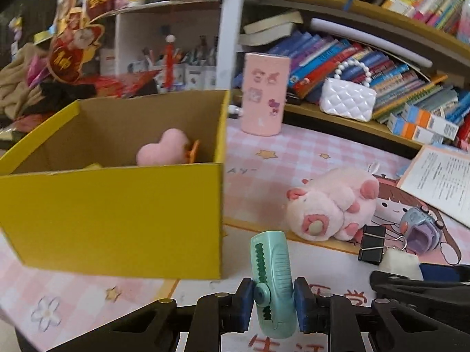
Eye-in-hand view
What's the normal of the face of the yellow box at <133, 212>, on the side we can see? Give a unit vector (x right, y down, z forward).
x=0.02, y=0.52, z=-0.85
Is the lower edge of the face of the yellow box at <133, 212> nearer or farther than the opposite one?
farther
